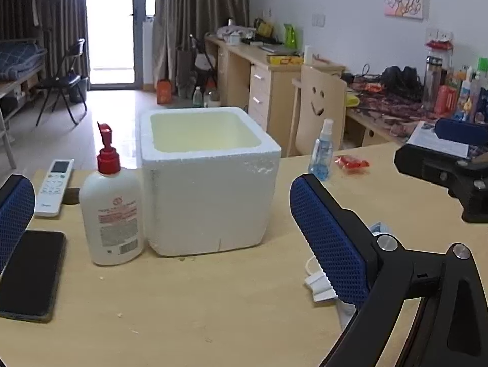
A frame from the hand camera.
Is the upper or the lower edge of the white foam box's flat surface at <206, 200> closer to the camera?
the upper edge
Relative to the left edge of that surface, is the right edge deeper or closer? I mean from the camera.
deeper
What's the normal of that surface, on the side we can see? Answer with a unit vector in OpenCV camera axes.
[0.33, 0.52, -0.78]
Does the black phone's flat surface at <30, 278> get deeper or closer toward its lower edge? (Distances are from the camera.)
closer
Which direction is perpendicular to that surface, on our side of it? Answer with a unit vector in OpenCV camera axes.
[0.12, -0.84, -0.53]
